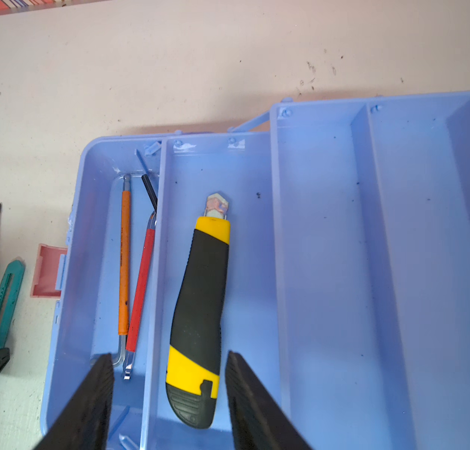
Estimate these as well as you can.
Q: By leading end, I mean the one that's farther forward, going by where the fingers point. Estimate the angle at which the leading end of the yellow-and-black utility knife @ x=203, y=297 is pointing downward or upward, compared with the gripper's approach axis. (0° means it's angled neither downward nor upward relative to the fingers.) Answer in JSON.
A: {"direction": "up", "degrees": 47}
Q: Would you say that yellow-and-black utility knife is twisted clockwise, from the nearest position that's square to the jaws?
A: yes
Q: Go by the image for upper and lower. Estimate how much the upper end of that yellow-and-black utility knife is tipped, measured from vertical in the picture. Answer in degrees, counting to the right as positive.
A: 9
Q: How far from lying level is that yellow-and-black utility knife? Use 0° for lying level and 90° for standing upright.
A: 3 deg
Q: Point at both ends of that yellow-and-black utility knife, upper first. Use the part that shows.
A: x=219, y=193 and x=182, y=424
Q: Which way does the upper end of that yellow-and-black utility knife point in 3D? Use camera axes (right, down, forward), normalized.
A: x=0.13, y=-0.94, z=0.32
